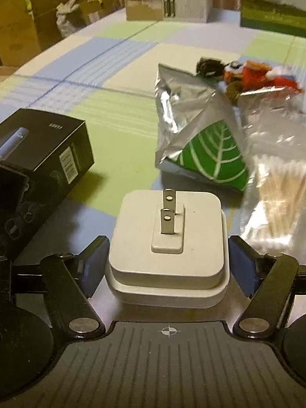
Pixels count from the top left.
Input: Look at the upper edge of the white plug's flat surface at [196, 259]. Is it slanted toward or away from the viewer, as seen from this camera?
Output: away
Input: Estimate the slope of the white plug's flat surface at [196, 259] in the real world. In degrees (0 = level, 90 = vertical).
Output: 4°
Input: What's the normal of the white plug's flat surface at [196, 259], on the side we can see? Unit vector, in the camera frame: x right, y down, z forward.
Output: (-0.09, -0.67, -0.74)
